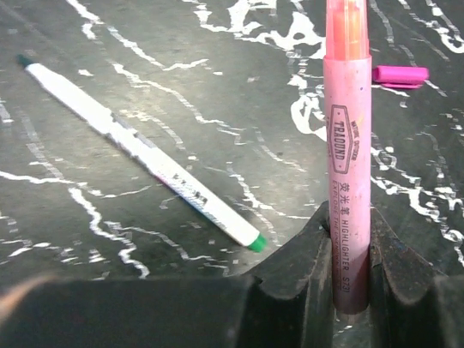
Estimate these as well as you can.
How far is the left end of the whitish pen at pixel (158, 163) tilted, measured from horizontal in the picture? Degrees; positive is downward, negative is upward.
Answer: -39
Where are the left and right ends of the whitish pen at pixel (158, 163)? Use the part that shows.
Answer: (20, 54) and (264, 248)
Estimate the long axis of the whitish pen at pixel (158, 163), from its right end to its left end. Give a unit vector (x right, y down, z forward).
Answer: x=-0.74, y=-0.66, z=-0.11
